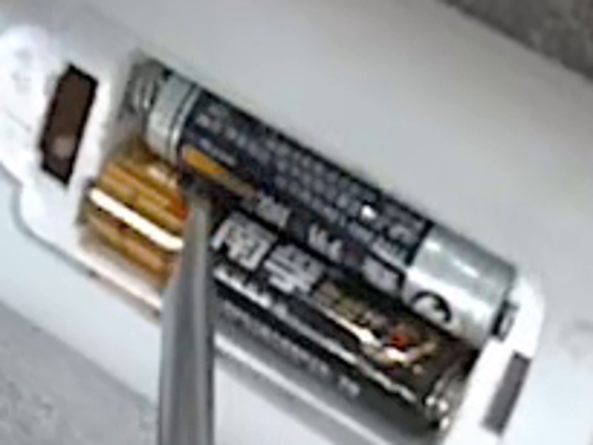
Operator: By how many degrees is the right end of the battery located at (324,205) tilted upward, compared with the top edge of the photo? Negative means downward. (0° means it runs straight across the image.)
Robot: -32
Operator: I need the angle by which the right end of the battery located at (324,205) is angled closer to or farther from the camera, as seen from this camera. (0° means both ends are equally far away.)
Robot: 24 deg closer.
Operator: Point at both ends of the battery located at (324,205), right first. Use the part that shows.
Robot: (501,315) and (147,95)
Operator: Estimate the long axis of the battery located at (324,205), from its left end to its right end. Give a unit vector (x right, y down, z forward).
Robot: (0.79, 0.46, -0.41)
